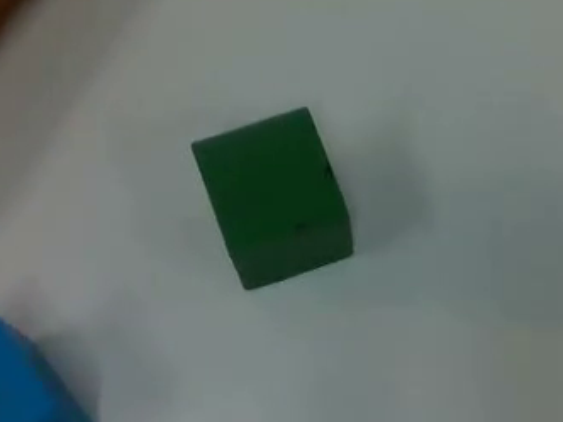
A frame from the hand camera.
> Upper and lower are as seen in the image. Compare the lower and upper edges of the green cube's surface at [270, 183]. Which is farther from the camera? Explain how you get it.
Normal (right, down, forward): x=-0.13, y=-0.39, z=-0.91
Result: Upper.
